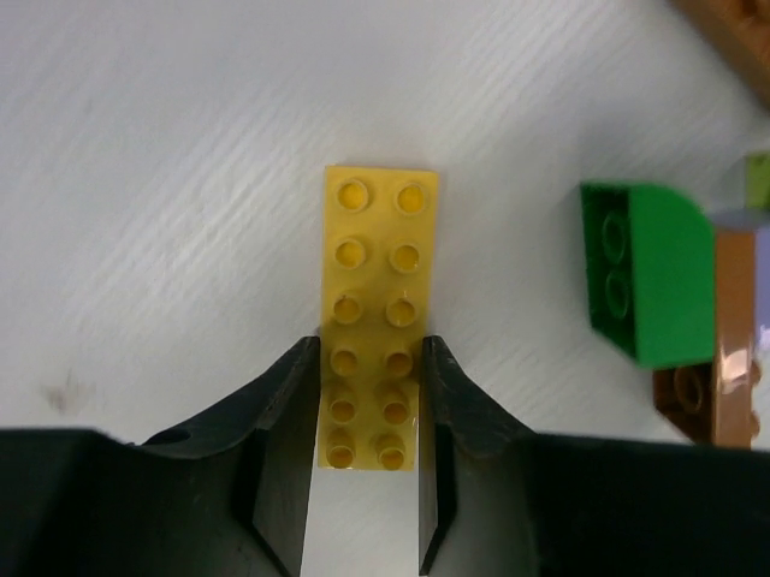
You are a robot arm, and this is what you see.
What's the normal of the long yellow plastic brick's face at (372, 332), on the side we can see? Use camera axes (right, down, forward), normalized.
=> [-0.02, 0.22, -0.98]
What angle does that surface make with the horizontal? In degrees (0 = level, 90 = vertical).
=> 1 degree
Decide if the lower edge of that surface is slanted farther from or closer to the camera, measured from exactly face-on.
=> farther from the camera
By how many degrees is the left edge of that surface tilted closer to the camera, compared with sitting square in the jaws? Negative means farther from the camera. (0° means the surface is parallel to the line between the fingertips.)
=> -1
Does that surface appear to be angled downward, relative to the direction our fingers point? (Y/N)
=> N
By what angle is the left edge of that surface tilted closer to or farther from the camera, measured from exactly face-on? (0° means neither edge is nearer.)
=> farther from the camera by 3 degrees
